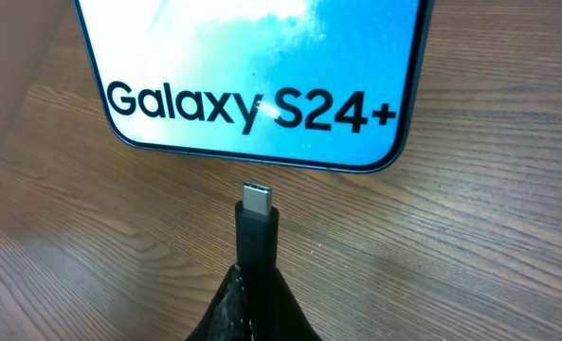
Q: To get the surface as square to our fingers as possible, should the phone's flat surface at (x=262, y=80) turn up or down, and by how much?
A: 0°
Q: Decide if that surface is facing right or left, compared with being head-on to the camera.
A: left
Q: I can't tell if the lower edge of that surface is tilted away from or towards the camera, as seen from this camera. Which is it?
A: away
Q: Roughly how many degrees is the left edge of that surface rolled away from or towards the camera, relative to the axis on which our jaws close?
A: 16° away
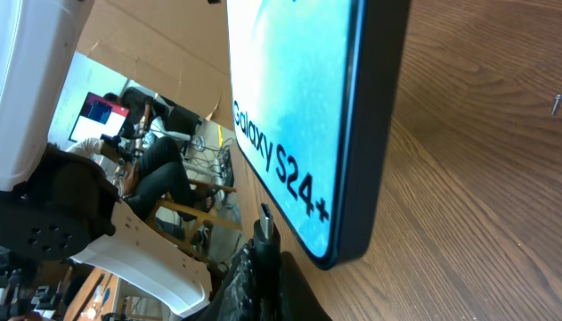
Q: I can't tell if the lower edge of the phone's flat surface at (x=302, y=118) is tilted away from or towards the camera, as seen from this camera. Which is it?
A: away
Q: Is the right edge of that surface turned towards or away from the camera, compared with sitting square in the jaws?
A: towards
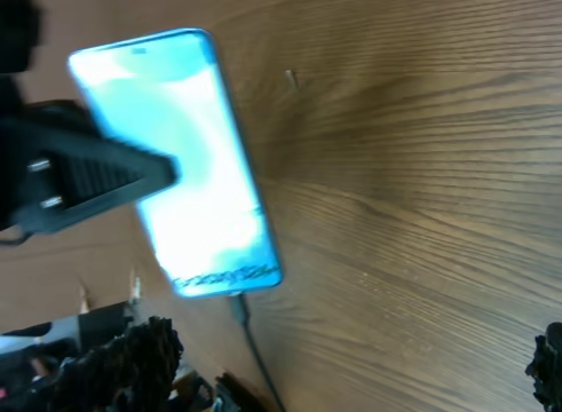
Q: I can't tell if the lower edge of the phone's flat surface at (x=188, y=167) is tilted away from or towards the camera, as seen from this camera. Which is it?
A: away
